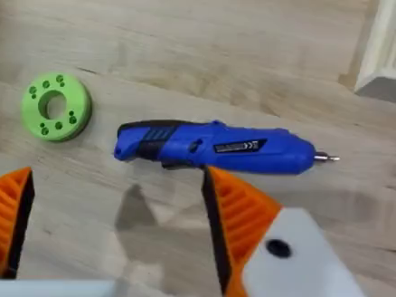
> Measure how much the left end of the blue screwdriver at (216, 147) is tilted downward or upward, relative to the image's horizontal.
5° up
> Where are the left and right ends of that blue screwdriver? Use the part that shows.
(115, 138) and (339, 158)
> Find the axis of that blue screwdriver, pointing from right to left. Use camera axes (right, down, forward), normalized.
x=-0.99, y=-0.10, z=0.03
